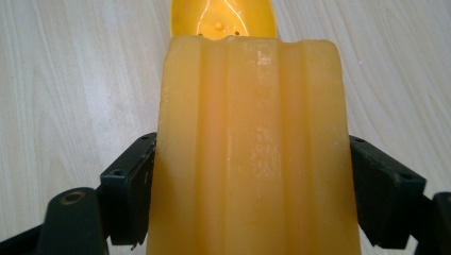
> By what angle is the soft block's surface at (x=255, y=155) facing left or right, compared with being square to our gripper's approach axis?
0 deg.
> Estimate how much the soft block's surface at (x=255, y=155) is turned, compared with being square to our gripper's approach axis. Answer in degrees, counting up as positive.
29
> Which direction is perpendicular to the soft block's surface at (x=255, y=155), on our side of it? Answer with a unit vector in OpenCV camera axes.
[0.01, -0.19, -0.98]
